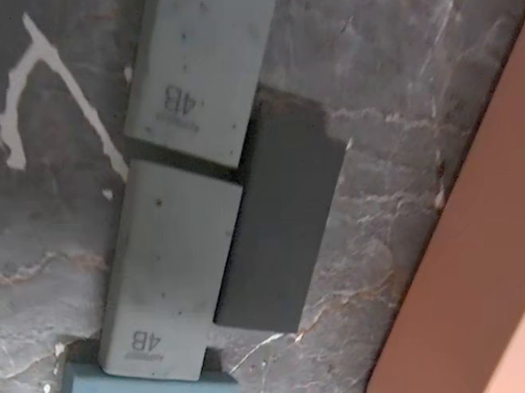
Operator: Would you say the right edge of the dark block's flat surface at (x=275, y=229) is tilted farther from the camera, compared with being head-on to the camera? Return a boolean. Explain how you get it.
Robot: Normal (right, down, forward): [0.50, 0.10, -0.86]
Result: True
